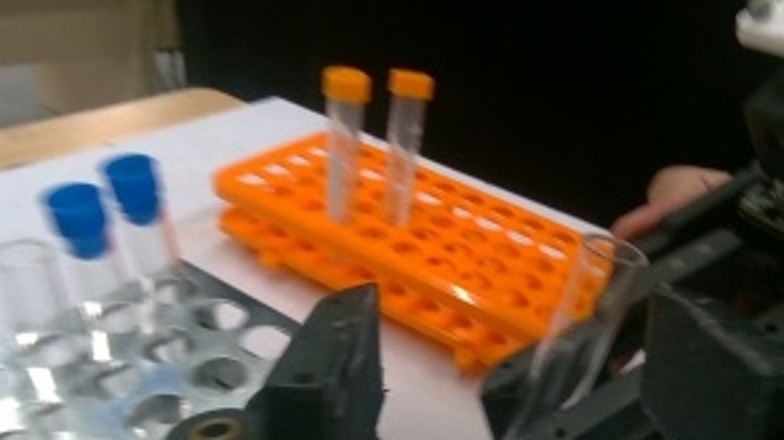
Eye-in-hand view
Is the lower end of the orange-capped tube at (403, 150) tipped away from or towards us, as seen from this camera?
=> Away.
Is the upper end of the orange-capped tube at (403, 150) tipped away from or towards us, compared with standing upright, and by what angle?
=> Away by 12 degrees.
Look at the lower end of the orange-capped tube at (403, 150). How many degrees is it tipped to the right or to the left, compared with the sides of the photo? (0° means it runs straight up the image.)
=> Left by 6 degrees.
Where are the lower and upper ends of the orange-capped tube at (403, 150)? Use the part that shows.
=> (395, 224) and (412, 71)
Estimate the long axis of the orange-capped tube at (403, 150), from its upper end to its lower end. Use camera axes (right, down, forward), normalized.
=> x=-0.11, y=0.95, z=0.28
